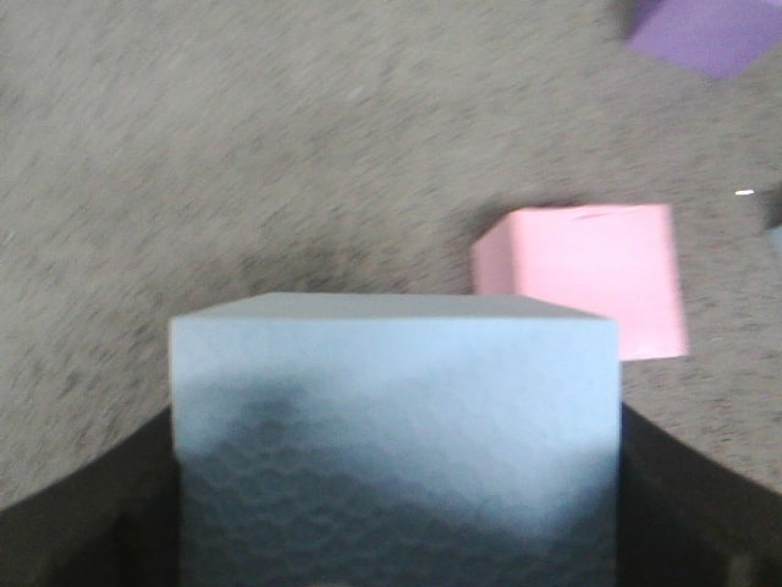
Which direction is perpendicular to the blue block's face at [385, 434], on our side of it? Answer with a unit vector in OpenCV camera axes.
(0.02, 0.06, -1.00)

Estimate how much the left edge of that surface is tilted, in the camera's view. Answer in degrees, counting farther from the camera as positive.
-1

